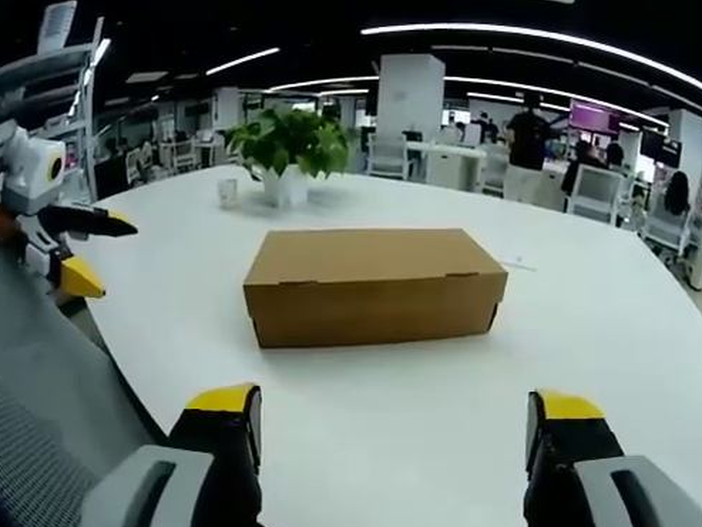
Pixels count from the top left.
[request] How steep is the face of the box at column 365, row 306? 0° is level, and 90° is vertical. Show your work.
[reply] Normal (right, down, forward): (0.06, 0.47, -0.88)
Up: (0.00, -0.89, -0.45)
Result: 88°
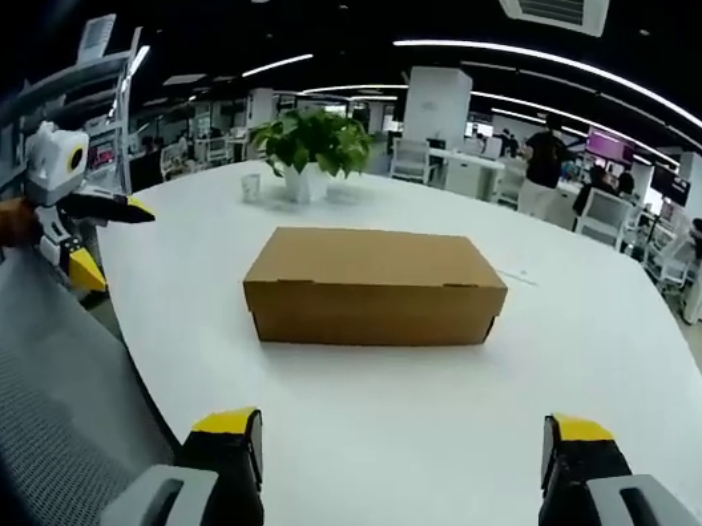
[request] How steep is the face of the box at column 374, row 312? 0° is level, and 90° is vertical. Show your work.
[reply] Normal (right, down, forward): (-0.03, 0.50, -0.87)
Up: (0.03, -0.88, -0.47)
Result: 88°
